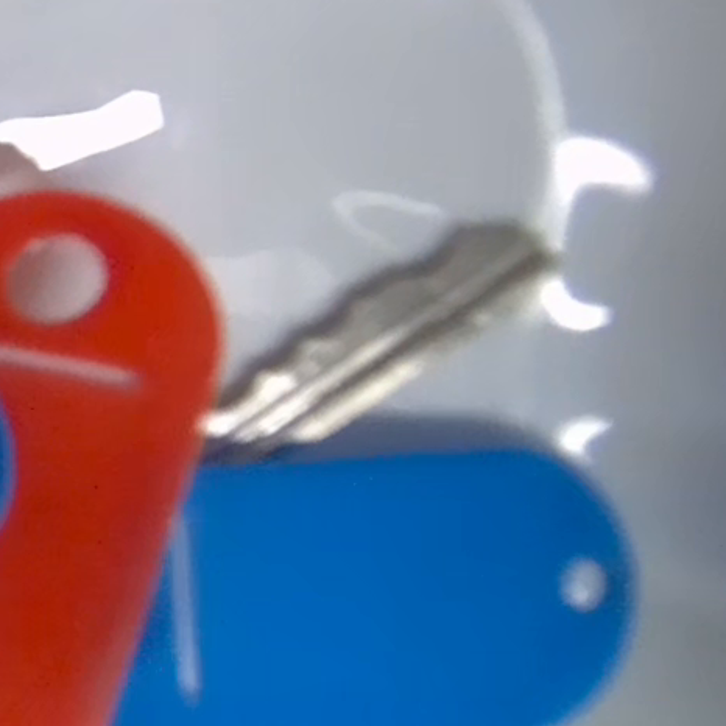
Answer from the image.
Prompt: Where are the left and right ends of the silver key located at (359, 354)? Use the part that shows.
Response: (207, 456) and (536, 235)

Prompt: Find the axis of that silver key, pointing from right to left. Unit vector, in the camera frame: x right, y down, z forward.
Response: (-0.74, 0.63, -0.23)

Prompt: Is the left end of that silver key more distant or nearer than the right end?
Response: Nearer.

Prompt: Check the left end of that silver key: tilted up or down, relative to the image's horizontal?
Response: Down.

